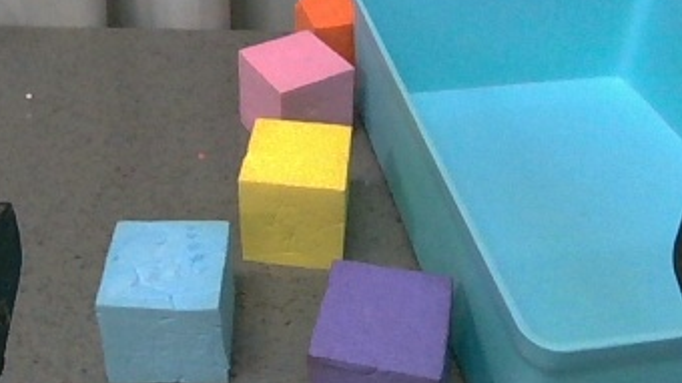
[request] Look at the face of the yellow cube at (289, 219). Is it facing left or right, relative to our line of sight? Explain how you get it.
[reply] Normal (right, down, forward): x=-0.09, y=0.68, z=-0.72
Result: Left.
